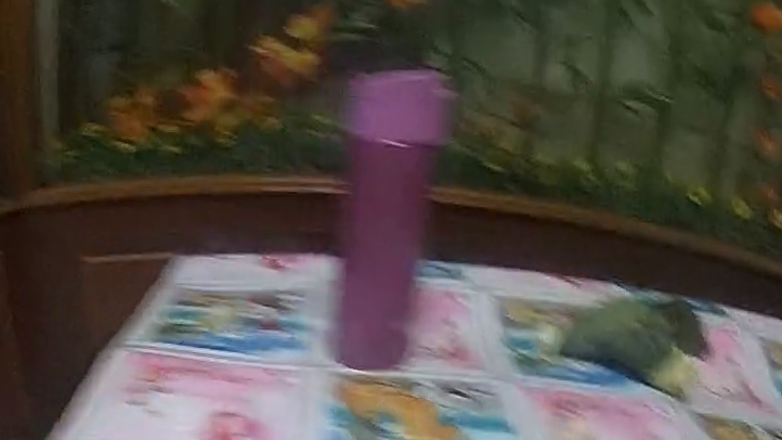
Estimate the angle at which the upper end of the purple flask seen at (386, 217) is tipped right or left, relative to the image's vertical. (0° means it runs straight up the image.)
Right by 5 degrees
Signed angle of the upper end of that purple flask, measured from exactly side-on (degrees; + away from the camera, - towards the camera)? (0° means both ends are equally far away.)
-14
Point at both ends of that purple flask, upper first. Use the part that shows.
(400, 65) and (372, 370)
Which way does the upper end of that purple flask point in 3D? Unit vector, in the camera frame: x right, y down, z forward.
[0.09, -0.97, -0.23]
